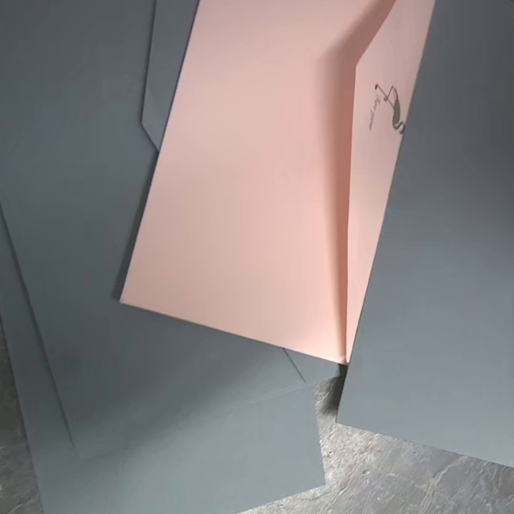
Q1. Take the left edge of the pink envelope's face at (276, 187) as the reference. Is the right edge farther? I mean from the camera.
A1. yes

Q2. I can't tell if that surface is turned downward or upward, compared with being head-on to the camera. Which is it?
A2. up

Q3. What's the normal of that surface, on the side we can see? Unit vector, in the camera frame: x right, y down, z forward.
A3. [0.17, -0.17, -0.97]

